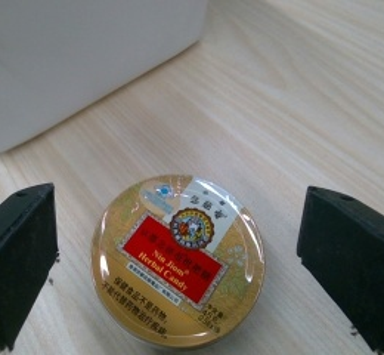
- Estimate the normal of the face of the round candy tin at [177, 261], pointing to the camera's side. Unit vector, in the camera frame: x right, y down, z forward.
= (0.08, -0.45, -0.89)
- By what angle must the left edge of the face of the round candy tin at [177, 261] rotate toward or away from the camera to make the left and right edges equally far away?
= Turn it away from the camera by 3°.
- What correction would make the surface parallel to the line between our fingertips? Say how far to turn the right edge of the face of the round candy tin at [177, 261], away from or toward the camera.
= Turn it away from the camera by 3°.
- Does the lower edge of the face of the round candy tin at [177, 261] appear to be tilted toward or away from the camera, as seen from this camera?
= Toward.
